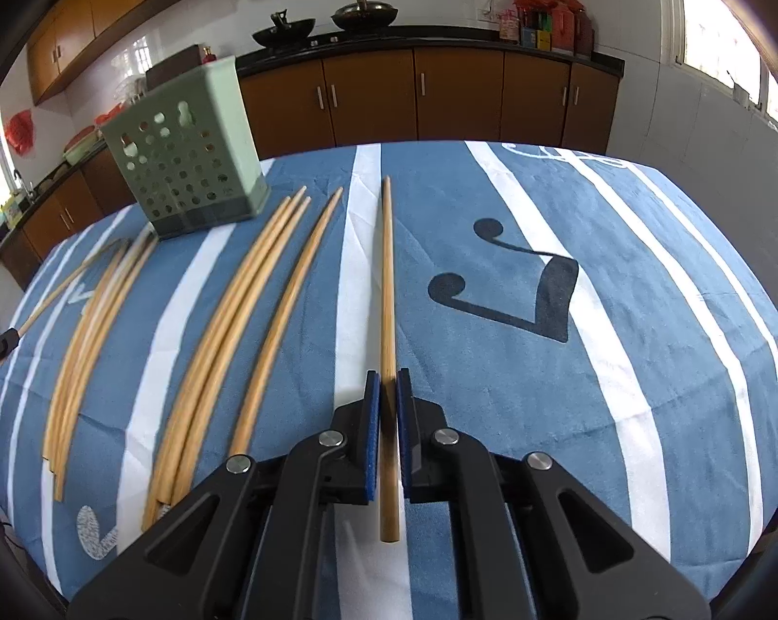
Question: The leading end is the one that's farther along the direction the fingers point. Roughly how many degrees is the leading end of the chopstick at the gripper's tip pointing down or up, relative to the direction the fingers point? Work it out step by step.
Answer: Ends: upper (387, 176); lower (389, 542)
Axis, lower to upper (right, down, forward): x=-0.01, y=-0.78, z=0.63
Fingers: x=0.00, y=-0.28, z=0.96
Result: up by 35°

